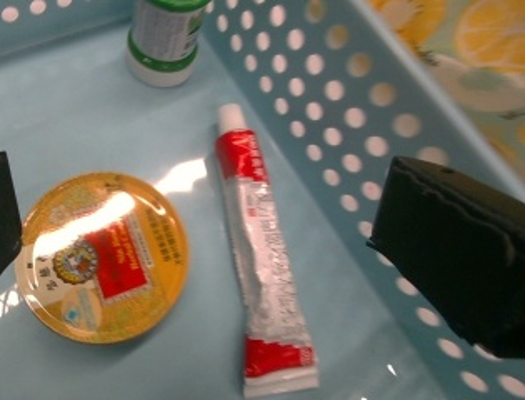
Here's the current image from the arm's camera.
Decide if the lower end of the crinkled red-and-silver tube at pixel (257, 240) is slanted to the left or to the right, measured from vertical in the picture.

right

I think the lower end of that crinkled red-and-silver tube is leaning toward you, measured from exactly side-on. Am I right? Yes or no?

yes

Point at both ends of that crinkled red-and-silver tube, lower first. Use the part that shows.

(291, 394) and (226, 104)

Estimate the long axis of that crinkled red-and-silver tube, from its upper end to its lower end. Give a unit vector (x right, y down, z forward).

(0.22, 0.95, -0.24)

